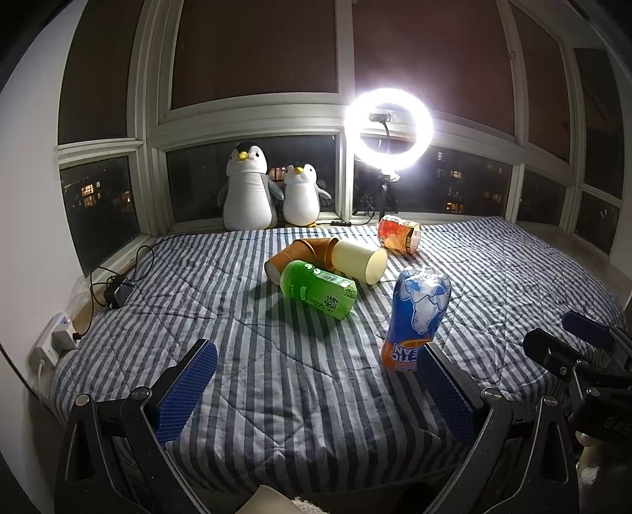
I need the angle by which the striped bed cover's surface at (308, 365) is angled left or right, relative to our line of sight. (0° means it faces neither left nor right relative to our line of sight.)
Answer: 2 degrees left
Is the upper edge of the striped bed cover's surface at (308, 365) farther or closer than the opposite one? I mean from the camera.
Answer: Farther
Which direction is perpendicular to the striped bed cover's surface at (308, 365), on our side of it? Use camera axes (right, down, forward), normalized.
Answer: (-0.01, -0.90, -0.44)
